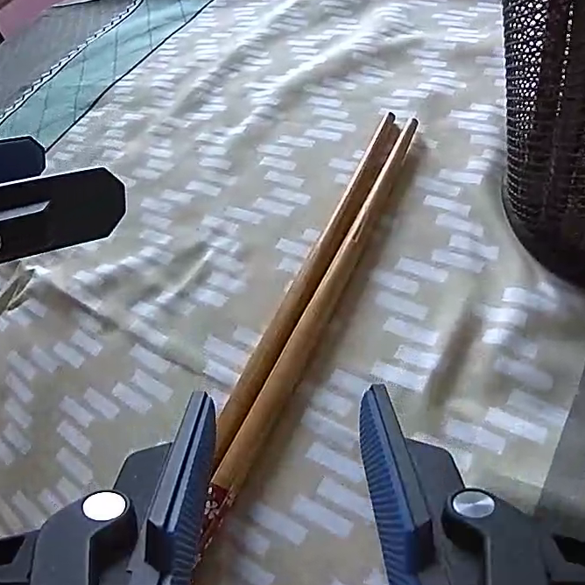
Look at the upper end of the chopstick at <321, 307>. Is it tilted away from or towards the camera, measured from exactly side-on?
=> away from the camera
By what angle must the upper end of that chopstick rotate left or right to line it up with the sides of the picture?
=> turn it 28° left
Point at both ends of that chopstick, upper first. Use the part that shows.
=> <416, 120> and <222, 491>
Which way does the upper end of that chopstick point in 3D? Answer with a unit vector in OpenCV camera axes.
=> (0.44, -0.78, 0.45)
